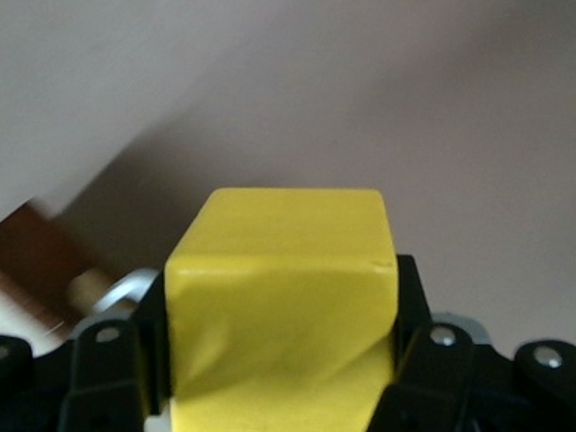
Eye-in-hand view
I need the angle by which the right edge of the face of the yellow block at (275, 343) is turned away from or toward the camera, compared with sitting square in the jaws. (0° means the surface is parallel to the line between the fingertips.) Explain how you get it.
Normal (right, down, forward): x=-0.05, y=0.37, z=-0.93
Line between the fingertips: x=1.00, y=-0.01, z=-0.07
Result: away by 1°
